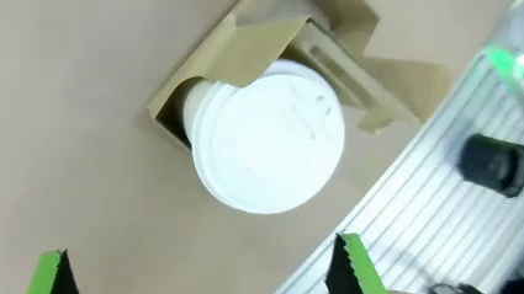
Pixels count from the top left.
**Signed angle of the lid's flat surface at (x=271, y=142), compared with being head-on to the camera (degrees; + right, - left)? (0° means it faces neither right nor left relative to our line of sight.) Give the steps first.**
Normal (right, down, forward): (0.27, 0.27, -0.92)
Result: 18

